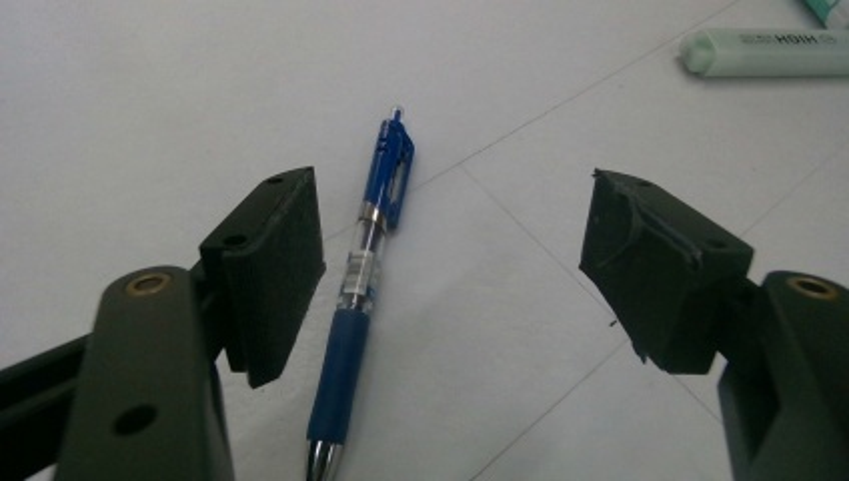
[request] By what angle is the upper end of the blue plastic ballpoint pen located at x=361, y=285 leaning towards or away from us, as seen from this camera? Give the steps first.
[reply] Ends: upper x=405, y=109; lower x=313, y=480
Axis, lower to upper (right, down, forward): x=0.15, y=-0.83, z=0.53
Result: Away from us by 30 degrees
